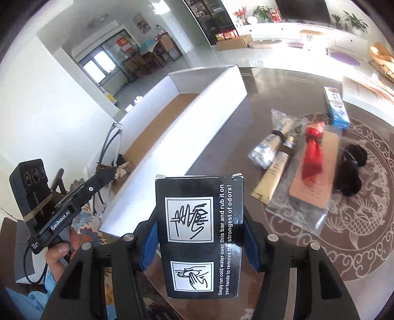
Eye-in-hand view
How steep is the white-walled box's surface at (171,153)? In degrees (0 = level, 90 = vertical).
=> 89 degrees
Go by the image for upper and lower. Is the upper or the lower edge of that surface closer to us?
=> upper
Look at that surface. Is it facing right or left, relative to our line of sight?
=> right
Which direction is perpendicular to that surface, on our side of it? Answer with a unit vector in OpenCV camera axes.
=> x=0.68, y=0.32, z=-0.65
